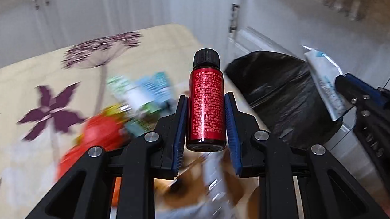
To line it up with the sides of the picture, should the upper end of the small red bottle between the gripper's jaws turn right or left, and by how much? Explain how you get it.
Ends: upper (204, 48); lower (207, 152)
Result: turn it right by 2 deg
